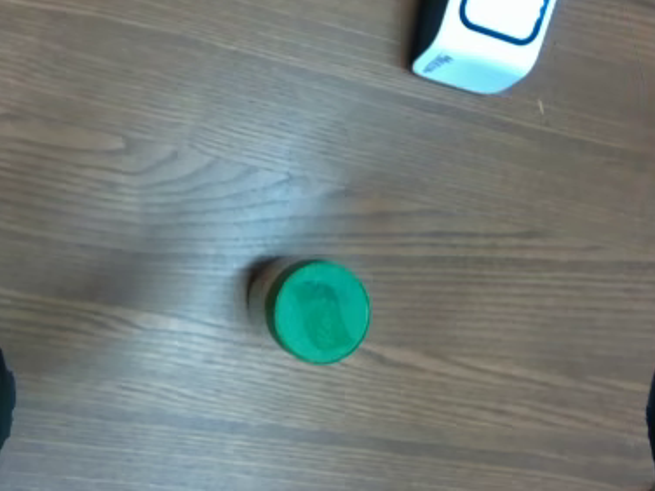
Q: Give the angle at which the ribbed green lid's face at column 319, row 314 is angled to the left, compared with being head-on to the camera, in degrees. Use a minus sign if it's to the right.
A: -16
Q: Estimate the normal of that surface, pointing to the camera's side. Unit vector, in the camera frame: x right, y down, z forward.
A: [0.29, -0.04, -0.96]
